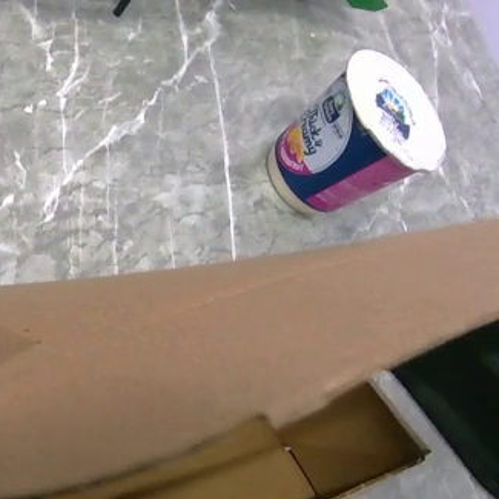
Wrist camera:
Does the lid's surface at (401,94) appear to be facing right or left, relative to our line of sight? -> right
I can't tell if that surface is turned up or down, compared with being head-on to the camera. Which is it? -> up
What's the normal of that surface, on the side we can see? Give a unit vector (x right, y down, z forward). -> [0.71, -0.40, -0.57]
